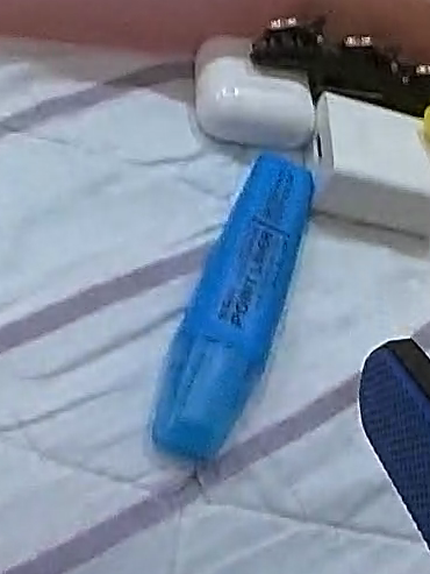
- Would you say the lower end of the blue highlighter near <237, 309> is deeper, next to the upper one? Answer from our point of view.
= No
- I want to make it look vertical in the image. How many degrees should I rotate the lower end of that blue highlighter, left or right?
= Turn it 19° right
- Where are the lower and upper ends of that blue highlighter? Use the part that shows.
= <181, 457> and <287, 158>
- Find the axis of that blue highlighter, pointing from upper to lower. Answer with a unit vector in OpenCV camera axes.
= (-0.29, 0.78, -0.55)
